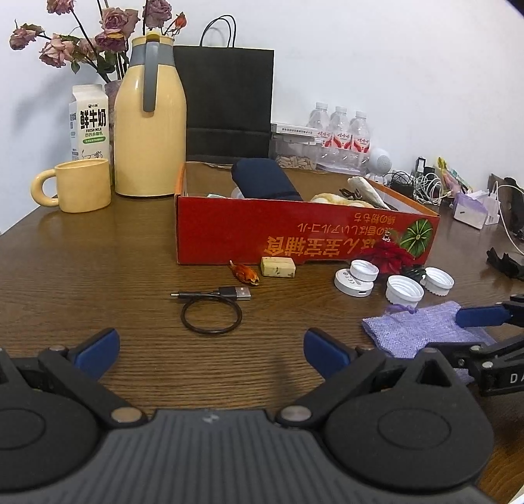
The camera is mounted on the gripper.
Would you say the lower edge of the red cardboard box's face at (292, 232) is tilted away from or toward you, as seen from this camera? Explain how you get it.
Normal (right, down, forward): (0.21, 0.49, -0.85)
Result: Away.

